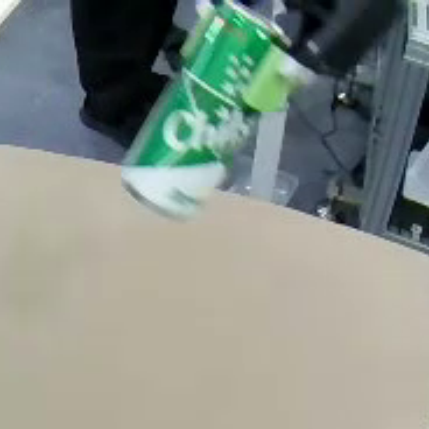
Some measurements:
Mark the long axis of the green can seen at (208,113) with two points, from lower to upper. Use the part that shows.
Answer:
(146,204) and (269,23)
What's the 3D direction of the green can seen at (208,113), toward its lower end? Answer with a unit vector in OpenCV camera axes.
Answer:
x=-0.56, y=0.74, z=0.36
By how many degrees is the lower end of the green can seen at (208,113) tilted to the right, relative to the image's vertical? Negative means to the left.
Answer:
-34
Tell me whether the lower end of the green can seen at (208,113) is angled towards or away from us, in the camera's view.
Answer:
away from us
